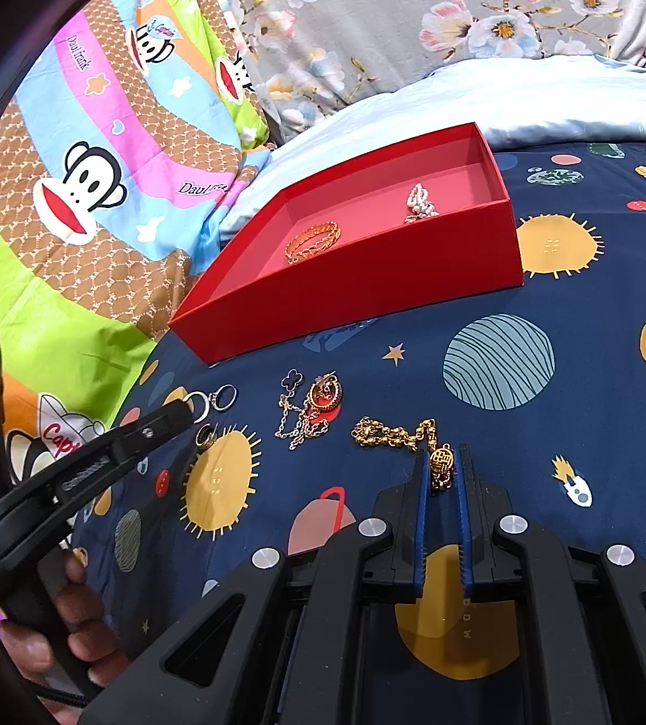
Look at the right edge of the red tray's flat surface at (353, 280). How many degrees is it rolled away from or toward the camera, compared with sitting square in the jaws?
0 degrees

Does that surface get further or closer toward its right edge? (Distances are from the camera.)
closer

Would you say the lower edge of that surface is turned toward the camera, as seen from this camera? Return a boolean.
false

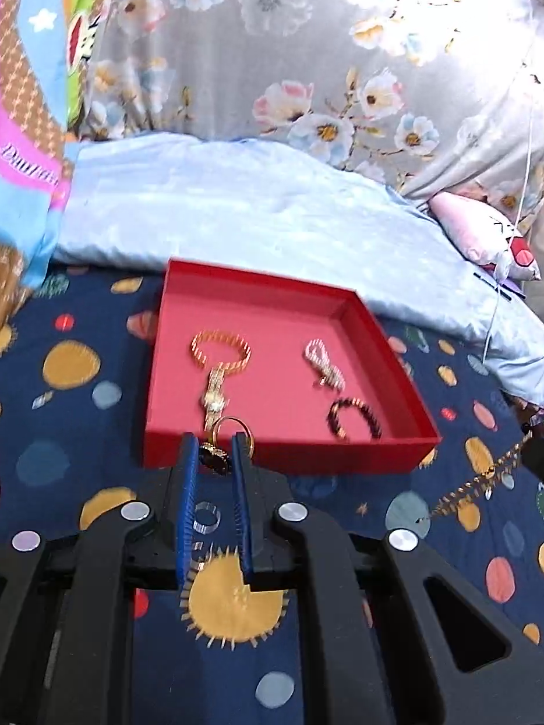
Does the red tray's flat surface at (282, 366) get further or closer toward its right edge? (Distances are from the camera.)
further

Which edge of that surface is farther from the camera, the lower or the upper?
upper

